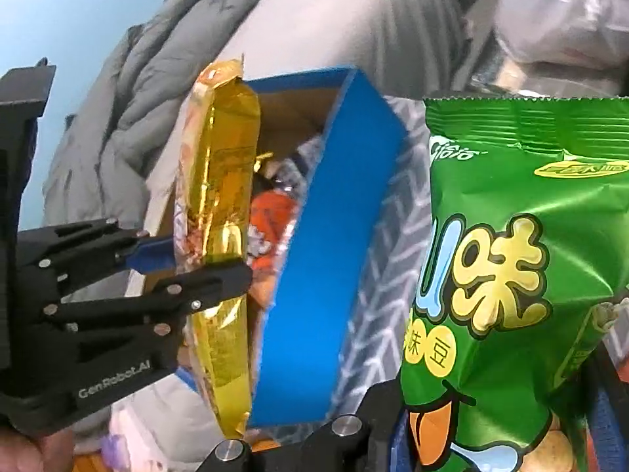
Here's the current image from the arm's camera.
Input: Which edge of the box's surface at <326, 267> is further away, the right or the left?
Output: right
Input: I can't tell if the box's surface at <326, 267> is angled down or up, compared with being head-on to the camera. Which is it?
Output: down
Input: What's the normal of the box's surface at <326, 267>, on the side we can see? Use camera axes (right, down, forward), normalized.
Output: x=0.77, y=0.15, z=-0.62
